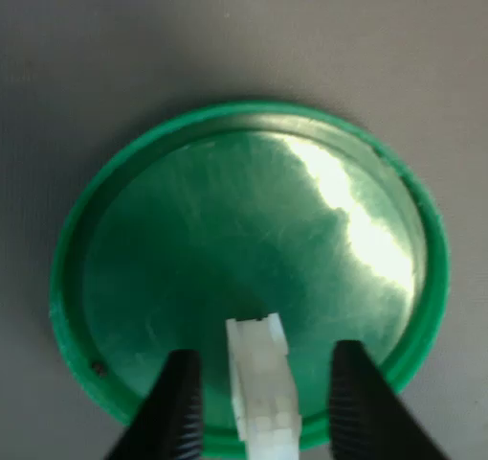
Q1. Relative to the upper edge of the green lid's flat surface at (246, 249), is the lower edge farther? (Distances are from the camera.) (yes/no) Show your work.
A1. Normal (right, down, forward): [0.09, 0.39, -0.92]
Result: yes

